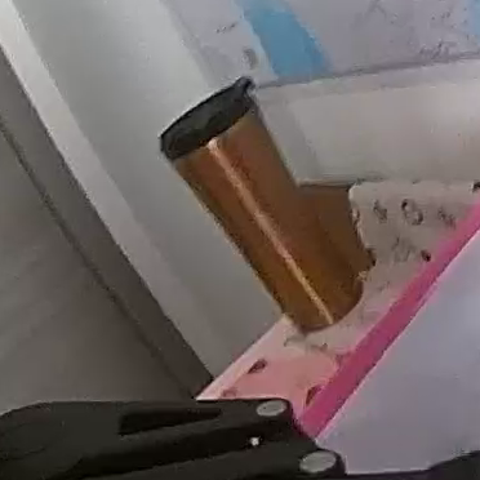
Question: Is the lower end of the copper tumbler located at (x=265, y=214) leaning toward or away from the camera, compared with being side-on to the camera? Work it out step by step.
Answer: Ends: lower (x=341, y=319); upper (x=193, y=107)
Axis, upper to lower (right, down, forward): (0.56, 0.74, 0.37)
Result: away

